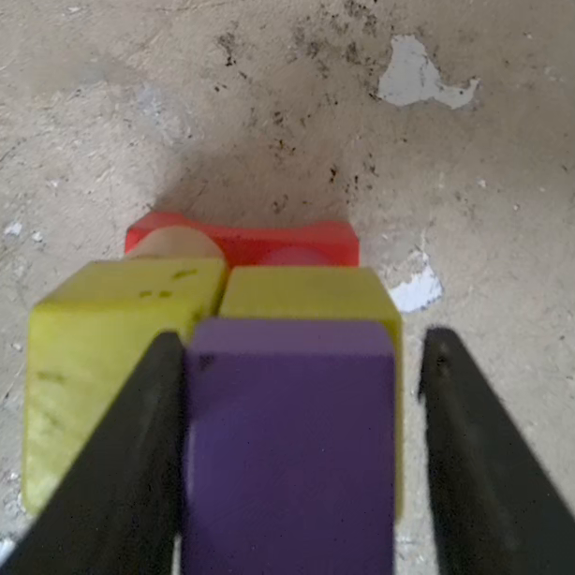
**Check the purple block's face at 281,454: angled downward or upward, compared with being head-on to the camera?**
down

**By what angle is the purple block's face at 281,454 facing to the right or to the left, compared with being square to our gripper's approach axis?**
4° right

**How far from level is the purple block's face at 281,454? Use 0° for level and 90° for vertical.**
4°

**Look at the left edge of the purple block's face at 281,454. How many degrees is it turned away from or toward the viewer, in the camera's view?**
2° toward

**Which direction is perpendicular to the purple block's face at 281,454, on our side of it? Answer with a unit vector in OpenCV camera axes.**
(0.05, 0.18, -0.98)

